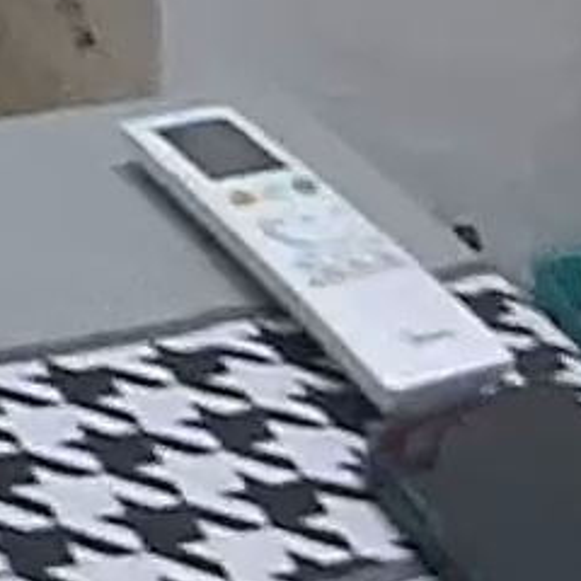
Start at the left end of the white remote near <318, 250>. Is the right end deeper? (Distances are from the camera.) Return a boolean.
False
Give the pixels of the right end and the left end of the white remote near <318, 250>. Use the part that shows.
<485, 408> and <140, 99>
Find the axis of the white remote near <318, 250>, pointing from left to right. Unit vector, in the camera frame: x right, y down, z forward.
[0.52, 0.46, -0.72]
